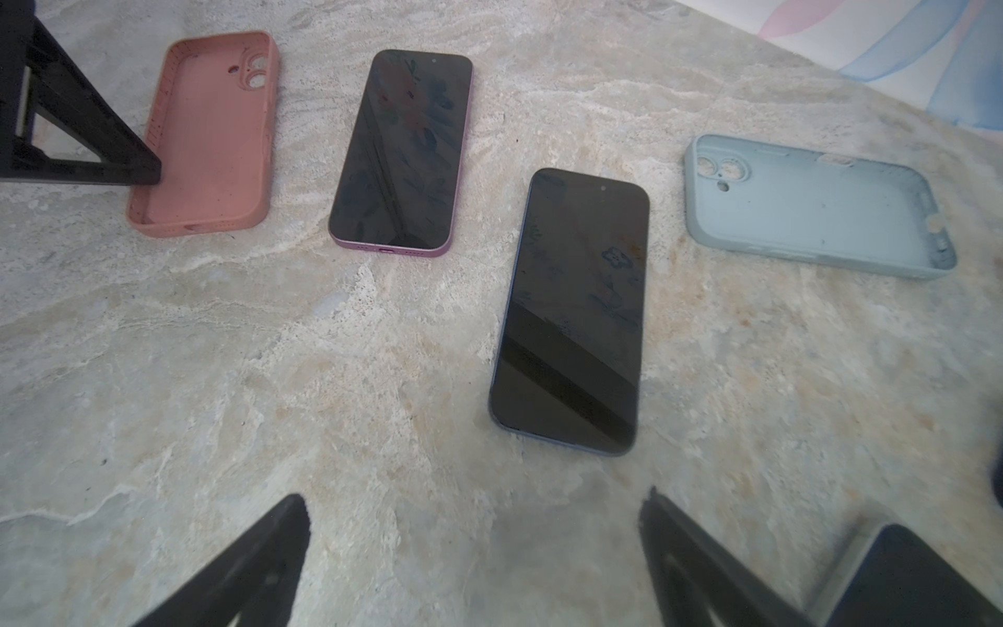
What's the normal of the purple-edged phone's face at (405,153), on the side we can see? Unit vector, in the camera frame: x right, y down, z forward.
[0.08, -0.35, -0.93]
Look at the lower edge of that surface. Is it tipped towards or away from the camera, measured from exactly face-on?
towards the camera
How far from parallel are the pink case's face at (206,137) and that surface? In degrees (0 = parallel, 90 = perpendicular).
0°
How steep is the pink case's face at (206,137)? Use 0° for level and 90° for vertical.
1°
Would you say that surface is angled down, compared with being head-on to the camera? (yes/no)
no
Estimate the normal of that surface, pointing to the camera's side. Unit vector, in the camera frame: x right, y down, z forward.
[0.08, -0.36, -0.93]
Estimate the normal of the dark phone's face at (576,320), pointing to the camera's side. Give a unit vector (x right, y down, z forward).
[0.08, -0.35, -0.93]
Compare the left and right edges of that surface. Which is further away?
the right edge
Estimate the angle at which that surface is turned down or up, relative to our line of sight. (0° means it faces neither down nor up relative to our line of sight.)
20° up
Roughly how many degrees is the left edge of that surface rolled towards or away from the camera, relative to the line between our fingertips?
0°
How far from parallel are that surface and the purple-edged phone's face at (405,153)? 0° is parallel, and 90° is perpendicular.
0°
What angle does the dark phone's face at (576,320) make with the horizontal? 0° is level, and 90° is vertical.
2°
